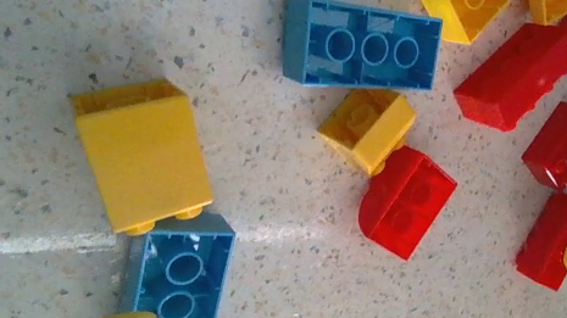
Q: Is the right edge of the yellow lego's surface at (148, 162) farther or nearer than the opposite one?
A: Farther.
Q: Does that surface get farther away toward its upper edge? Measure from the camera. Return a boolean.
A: False
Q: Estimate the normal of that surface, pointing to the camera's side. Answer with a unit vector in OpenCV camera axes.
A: (0.39, 0.28, -0.88)
